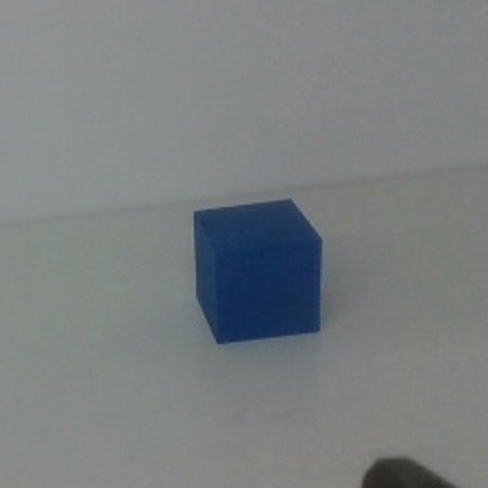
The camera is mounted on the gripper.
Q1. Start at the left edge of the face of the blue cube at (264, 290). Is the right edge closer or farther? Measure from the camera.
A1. farther

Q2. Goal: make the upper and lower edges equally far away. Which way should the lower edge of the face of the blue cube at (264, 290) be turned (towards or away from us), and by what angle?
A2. turn it 32 degrees towards us

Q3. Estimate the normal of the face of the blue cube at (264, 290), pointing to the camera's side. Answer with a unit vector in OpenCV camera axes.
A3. (0.18, 0.47, -0.86)

